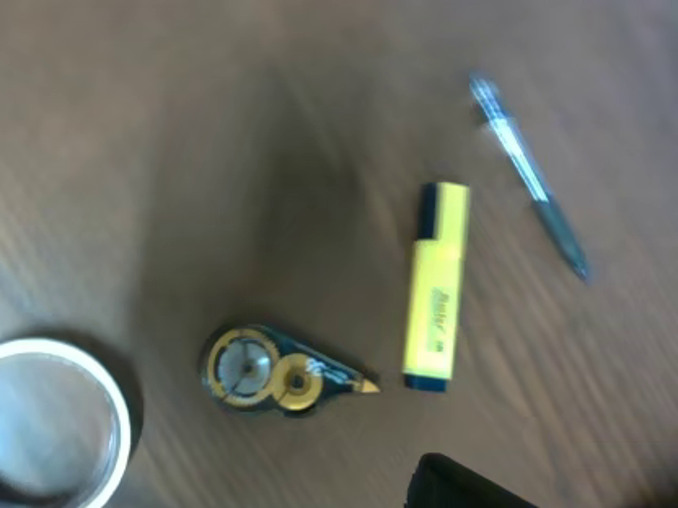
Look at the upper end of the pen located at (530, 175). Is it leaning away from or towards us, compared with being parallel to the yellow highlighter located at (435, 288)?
towards us
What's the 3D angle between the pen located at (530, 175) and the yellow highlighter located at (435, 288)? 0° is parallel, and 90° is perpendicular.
39°
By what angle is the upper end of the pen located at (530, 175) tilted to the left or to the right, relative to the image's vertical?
to the left by 29°
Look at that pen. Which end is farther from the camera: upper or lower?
the lower end
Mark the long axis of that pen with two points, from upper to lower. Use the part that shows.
(474, 73) and (587, 280)
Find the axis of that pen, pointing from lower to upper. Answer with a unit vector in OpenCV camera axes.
x=-0.47, y=-0.87, z=-0.14
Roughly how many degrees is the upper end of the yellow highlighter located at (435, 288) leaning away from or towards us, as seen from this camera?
away from us by 8°
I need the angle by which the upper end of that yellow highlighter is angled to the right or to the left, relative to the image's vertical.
to the right by 7°
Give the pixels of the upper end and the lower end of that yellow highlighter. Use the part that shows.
(447, 183) and (423, 390)
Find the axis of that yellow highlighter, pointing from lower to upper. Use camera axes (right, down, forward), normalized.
x=0.11, y=-0.98, z=0.17
